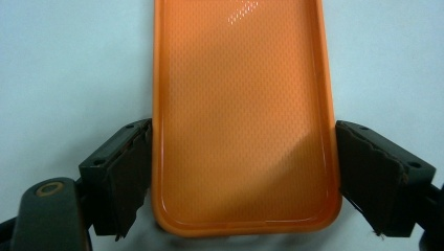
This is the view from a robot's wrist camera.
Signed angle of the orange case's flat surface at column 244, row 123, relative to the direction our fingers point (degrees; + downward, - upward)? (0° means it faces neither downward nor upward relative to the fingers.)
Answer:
-26
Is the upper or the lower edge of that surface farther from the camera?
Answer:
upper
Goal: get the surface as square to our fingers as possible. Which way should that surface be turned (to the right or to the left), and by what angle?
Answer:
turn it right by 1°
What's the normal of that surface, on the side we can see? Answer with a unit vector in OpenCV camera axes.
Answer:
x=-0.01, y=-0.16, z=-0.99
